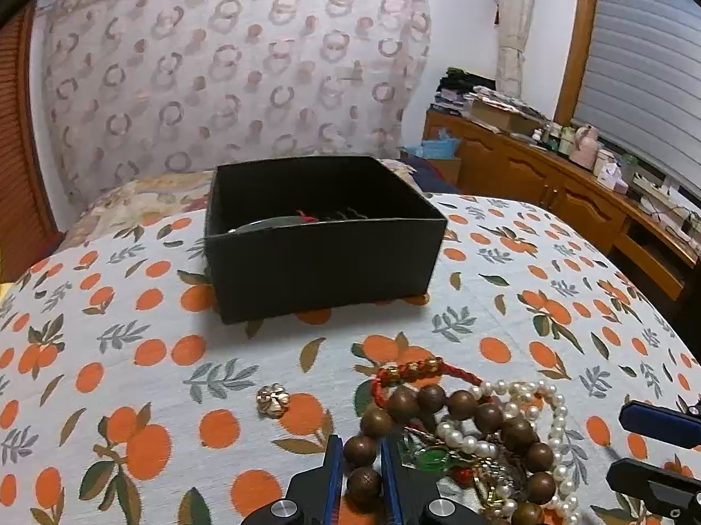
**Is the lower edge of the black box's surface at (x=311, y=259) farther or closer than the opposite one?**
farther

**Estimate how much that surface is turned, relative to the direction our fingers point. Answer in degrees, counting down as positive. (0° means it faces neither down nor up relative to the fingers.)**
38

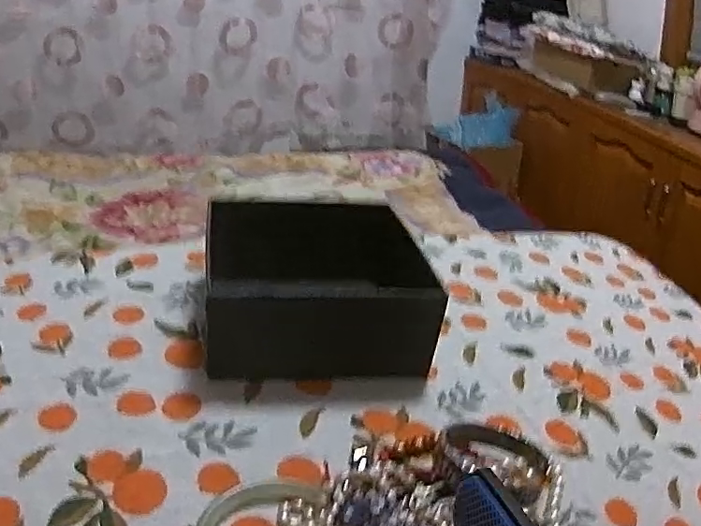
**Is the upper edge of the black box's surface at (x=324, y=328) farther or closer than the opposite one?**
closer

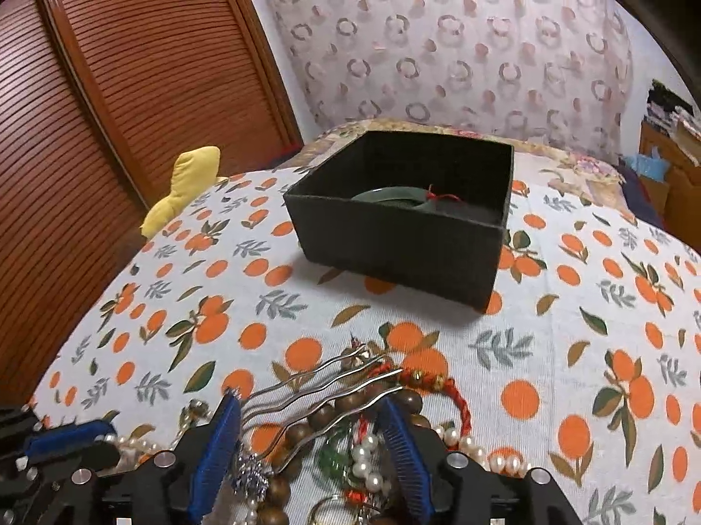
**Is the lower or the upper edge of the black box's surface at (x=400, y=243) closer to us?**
the upper edge

